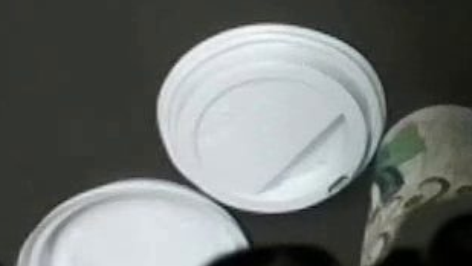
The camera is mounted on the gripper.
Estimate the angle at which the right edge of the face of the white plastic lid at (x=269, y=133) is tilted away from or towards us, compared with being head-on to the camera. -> 1° towards
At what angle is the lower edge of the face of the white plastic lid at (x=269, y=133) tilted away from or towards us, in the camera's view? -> 33° away
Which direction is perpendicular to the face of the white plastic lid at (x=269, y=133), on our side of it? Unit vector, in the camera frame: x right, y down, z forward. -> (-0.03, 0.55, -0.84)
